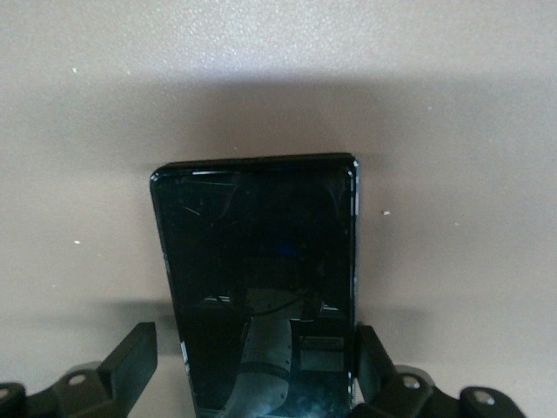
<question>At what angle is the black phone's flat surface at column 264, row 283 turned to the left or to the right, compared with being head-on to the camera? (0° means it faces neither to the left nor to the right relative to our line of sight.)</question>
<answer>7 degrees left</answer>
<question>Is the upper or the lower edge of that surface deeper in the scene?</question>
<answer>lower</answer>
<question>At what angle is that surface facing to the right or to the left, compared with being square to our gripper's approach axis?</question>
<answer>4 degrees left</answer>
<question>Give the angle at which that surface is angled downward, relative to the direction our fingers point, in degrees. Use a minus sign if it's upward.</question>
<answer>12</answer>
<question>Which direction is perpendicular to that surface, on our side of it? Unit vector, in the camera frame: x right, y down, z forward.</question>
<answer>(-0.07, 0.32, -0.95)</answer>
